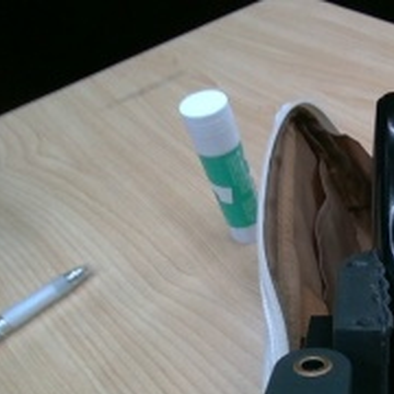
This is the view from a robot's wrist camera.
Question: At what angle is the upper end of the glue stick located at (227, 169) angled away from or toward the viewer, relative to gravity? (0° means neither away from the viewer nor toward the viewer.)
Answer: Away by 1°

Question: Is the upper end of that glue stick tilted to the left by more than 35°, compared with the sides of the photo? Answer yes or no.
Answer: No

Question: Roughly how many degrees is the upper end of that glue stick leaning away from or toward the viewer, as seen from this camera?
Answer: Toward by 36°

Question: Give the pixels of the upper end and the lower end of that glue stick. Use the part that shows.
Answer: (200, 91) and (253, 241)

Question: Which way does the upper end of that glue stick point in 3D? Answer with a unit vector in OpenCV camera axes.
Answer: x=-0.30, y=-0.75, z=-0.59

